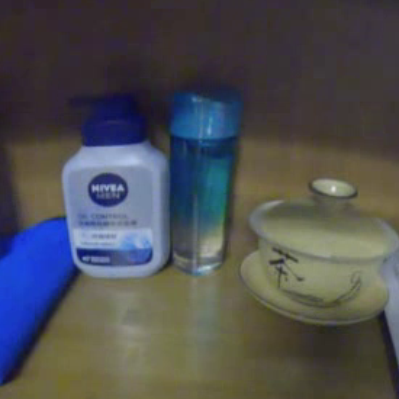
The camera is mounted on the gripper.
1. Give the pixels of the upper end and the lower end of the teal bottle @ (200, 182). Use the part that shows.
(206, 93) and (198, 275)
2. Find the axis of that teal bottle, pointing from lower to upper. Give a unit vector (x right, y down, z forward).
x=0.01, y=-0.90, z=-0.44
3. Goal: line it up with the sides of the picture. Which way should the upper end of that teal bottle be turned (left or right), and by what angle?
turn it left by 3 degrees
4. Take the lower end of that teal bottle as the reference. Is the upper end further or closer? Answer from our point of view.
closer
